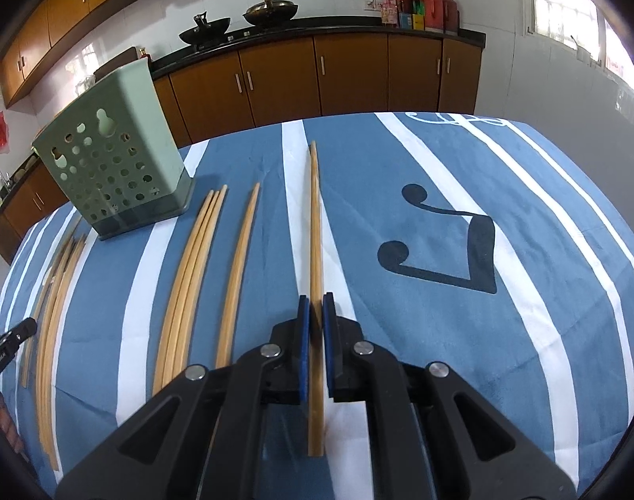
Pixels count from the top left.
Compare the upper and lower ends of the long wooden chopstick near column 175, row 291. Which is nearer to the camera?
The lower end.
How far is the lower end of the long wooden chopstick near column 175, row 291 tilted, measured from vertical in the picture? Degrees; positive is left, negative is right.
15
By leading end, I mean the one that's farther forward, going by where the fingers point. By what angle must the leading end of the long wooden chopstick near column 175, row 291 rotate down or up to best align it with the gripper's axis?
Turn it 35° down.
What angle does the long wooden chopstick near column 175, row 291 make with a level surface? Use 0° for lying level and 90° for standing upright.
0°.
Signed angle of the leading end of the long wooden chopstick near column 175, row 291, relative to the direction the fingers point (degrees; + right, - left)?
-3
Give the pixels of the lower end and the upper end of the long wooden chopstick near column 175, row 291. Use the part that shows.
column 155, row 396 and column 211, row 190
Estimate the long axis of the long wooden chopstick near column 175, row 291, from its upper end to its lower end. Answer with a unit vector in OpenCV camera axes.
(0.04, 0.78, -0.62)
